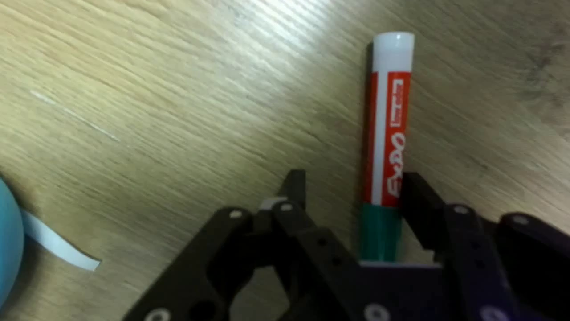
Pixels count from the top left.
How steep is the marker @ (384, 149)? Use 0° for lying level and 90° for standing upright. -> 2 degrees.
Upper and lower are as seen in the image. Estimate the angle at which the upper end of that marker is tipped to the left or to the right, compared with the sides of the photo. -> Right by 4 degrees.
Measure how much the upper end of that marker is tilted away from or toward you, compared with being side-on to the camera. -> Toward by 5 degrees.
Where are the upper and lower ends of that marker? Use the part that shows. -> (393, 32) and (375, 262)
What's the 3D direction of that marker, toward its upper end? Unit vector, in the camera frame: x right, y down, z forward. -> x=0.04, y=-0.99, z=-0.13
